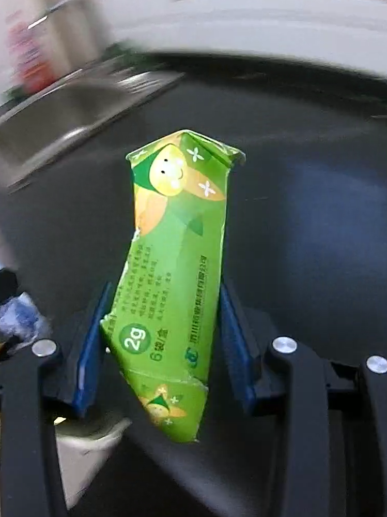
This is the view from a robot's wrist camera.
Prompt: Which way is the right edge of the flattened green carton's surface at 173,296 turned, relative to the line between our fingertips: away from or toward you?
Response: Away.

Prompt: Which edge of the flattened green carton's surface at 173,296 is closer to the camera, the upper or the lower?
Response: Lower.

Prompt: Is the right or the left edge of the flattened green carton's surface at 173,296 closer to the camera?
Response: Left.

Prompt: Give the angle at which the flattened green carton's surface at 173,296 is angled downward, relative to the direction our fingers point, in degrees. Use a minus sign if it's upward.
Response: -42

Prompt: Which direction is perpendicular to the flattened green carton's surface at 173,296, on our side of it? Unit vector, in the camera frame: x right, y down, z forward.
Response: x=0.33, y=-0.31, z=-0.89

